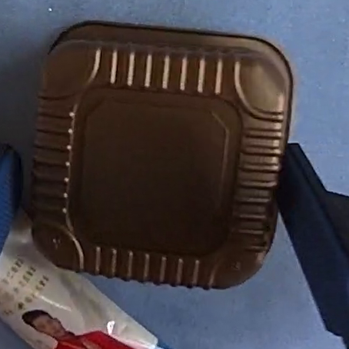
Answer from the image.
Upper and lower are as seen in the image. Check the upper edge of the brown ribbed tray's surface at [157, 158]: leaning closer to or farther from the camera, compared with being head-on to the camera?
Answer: Closer.
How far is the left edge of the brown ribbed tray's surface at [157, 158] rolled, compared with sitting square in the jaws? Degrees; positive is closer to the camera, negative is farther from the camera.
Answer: -5
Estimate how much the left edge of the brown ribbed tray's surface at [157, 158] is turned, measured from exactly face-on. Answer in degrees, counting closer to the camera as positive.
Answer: -3
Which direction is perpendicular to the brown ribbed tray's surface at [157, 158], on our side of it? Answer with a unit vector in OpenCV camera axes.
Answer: x=-0.02, y=0.26, z=-0.96
